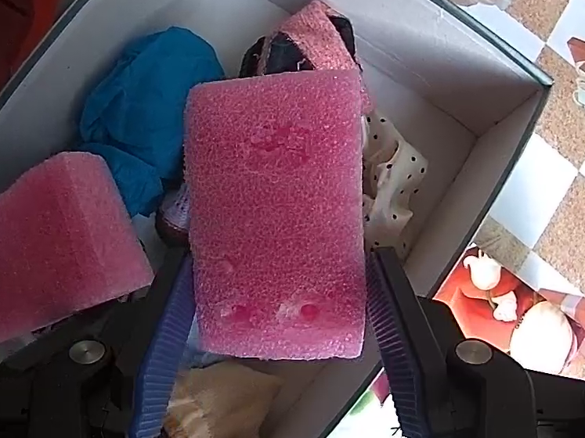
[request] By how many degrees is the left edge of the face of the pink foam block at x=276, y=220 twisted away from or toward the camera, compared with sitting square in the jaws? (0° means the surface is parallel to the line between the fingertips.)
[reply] 12 deg away.
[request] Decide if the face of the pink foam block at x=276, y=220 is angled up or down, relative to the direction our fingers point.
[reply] Up.
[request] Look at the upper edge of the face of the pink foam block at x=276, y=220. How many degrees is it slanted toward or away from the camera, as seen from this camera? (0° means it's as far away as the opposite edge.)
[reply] 5 deg toward.
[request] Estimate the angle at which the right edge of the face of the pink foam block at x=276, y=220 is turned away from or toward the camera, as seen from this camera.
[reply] 12 deg toward.
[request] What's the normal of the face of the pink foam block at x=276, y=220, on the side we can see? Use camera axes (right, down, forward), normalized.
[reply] [-0.17, 0.09, -0.98]
